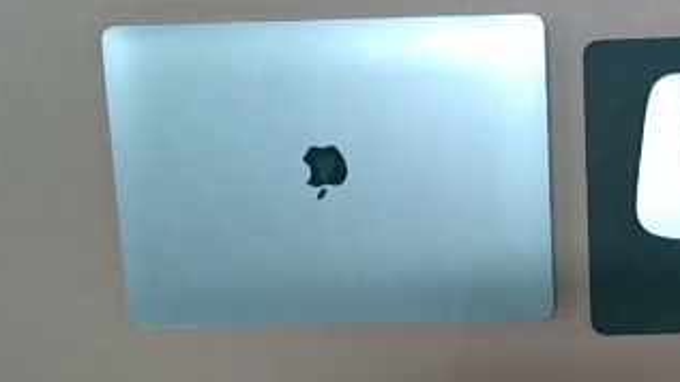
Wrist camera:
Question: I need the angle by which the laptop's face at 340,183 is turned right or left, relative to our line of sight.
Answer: left by 18°

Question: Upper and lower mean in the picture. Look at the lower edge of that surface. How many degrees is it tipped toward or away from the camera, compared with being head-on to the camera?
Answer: away by 8°

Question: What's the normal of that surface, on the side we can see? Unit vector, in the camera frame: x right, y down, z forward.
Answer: (-0.30, 0.14, -0.94)

